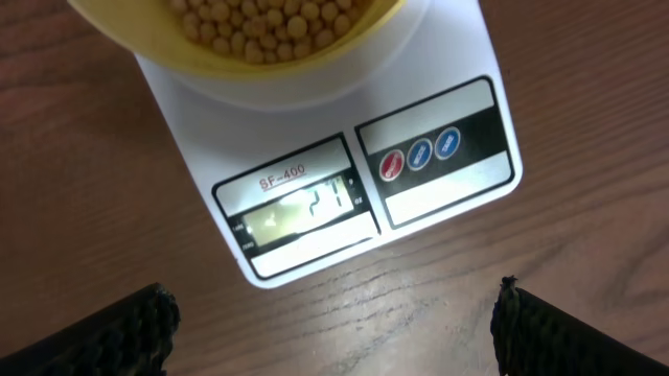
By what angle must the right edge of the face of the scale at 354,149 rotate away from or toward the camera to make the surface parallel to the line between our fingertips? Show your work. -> Normal (right, down, forward): x=0.07, y=0.24, z=-0.97
Line between the fingertips: x=1.00, y=0.01, z=-0.01
Result: Turn it toward the camera by 4°.
